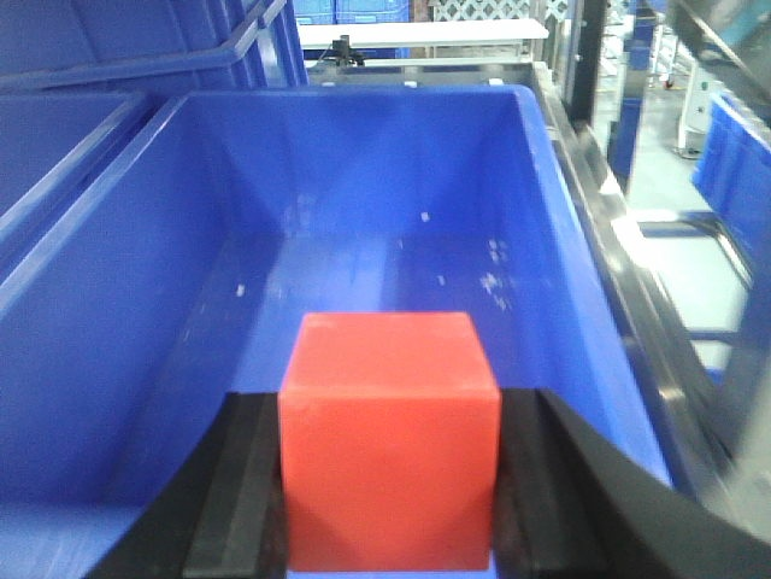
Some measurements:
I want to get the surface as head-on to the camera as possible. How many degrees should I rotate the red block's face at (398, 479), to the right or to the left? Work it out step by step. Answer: Normal (right, down, forward): [0.06, 0.41, -0.91]
Result: Turn it left by 6°
